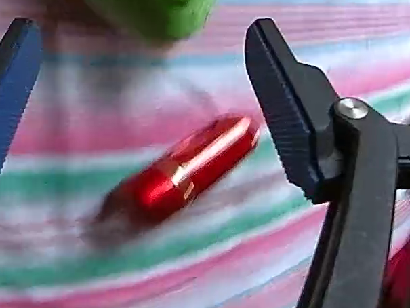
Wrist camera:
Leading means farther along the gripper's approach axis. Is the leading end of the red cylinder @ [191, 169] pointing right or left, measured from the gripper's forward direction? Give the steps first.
Ends: right [252, 119]; left [127, 214]
Axis, left to right (right, down, forward): [0.68, -0.56, 0.48]
Fingers: [-0.14, -0.75, 0.65]
Result: right
